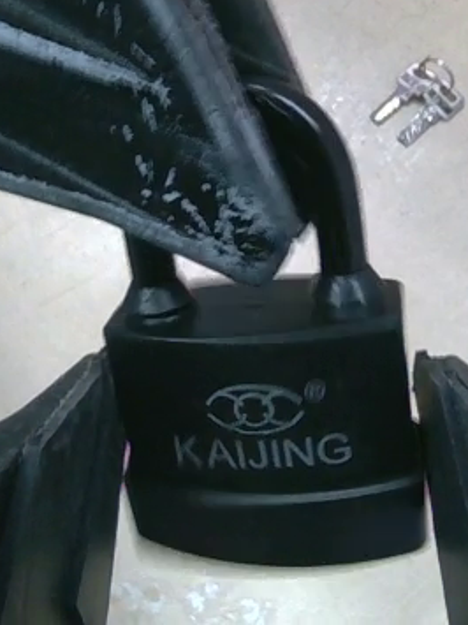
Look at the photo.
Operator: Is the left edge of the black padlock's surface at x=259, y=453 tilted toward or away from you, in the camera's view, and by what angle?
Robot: 1 degree away
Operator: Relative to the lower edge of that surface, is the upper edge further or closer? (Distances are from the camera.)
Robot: closer
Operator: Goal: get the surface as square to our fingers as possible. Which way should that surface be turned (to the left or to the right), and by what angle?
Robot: turn it 1 degree left
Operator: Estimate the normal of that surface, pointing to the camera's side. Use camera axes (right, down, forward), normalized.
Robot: x=-0.05, y=0.39, z=-0.92
